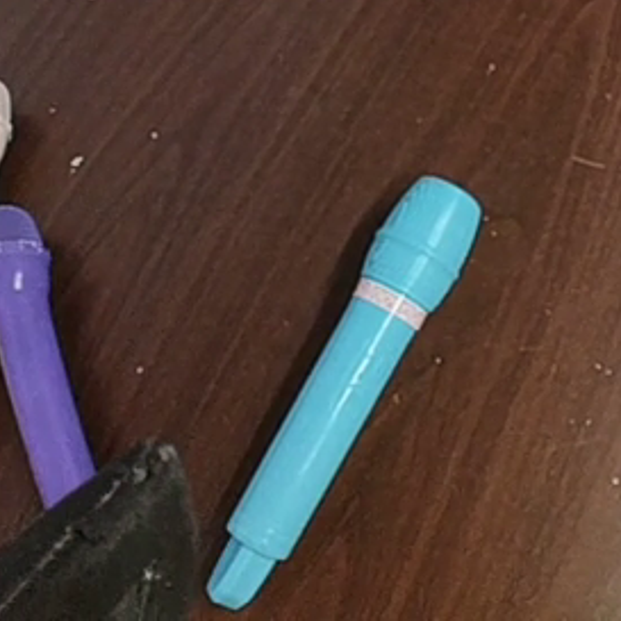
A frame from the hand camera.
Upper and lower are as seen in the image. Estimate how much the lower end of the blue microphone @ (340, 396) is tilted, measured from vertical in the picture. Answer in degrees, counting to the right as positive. -29
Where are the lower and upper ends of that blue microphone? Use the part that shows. (222, 606) and (457, 186)
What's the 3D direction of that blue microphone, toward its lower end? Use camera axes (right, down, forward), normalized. [-0.50, 0.86, -0.05]
